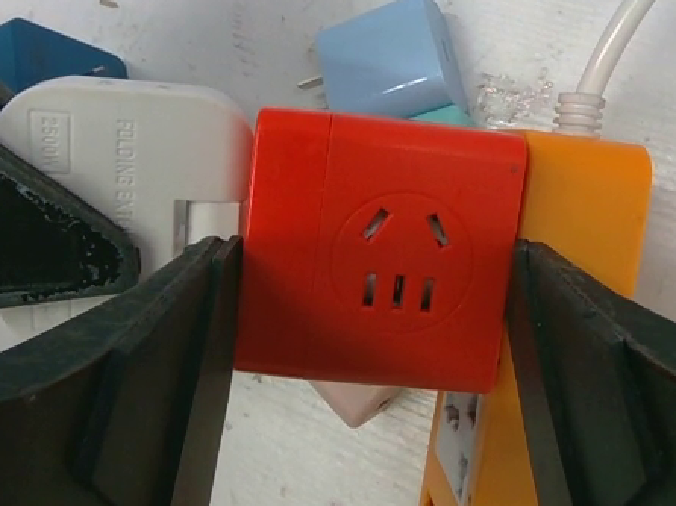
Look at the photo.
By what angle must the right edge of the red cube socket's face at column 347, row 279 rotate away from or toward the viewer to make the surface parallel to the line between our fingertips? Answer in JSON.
{"turn": "toward", "degrees": 4}
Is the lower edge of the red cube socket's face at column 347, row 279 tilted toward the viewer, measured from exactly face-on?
No.
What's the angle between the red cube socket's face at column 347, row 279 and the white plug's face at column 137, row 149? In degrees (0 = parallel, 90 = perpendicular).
10 deg.
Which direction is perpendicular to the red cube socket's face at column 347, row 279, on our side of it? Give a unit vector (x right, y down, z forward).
[0.01, 0.21, -0.98]
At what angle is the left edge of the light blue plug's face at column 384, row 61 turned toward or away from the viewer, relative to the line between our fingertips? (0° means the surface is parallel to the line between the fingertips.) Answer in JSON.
{"direction": "away", "degrees": 22}
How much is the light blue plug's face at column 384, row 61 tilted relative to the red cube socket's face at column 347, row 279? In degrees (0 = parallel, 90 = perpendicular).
30 deg.
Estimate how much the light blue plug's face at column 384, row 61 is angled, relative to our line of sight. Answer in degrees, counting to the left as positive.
23
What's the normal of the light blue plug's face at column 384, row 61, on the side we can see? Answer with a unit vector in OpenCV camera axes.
[-0.44, -0.04, -0.90]
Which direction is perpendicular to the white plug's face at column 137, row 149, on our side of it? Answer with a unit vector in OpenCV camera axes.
[0.13, 0.34, -0.93]
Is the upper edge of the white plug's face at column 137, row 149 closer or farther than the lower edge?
Closer.
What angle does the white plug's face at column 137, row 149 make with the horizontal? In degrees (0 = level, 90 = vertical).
39 deg.
